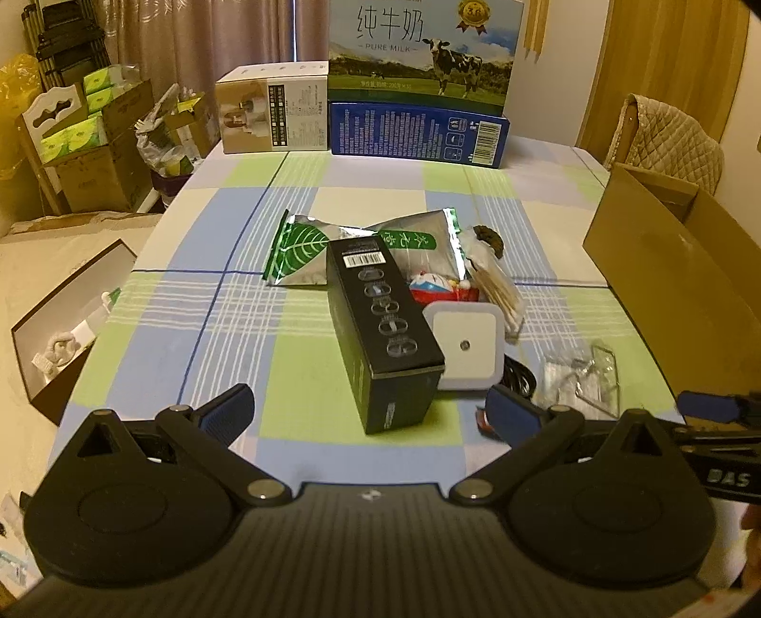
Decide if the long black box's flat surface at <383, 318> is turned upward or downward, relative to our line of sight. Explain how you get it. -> Normal (right, down, forward): [0.07, -0.68, -0.73]
Result: up
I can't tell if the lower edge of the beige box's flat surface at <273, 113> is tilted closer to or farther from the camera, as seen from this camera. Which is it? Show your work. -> Normal (right, down, forward): [0.05, 0.75, -0.66]
Result: farther
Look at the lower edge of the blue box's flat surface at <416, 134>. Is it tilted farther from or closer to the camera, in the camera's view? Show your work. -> Normal (right, down, forward): [-0.02, 0.74, -0.67]
Result: farther
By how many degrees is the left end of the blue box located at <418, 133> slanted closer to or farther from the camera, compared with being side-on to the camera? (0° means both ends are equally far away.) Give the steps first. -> Ends: left <329, 126>; right <506, 148>
Axis, right to left (right, down, forward): [-1.00, -0.08, -0.06]
Result: closer by 8°
